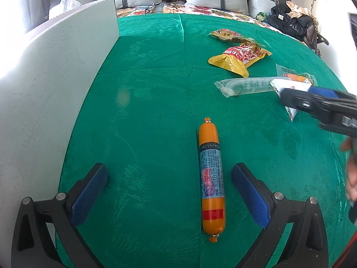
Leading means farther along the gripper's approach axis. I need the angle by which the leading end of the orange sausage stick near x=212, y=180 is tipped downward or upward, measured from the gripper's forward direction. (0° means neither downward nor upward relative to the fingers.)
40° up
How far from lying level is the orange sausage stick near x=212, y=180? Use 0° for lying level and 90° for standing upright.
1°
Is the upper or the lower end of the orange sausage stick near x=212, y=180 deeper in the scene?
upper
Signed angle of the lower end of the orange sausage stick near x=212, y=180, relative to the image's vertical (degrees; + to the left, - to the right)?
-5
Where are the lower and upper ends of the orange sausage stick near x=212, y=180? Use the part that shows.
x=214, y=242 and x=204, y=118
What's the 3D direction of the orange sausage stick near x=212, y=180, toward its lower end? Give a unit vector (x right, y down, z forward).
x=0.02, y=0.87, z=-0.50
